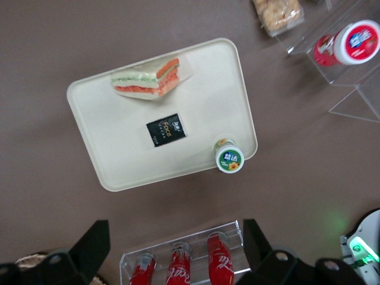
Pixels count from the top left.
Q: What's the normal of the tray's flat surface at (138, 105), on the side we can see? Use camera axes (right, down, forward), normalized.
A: x=-0.04, y=0.24, z=-0.97
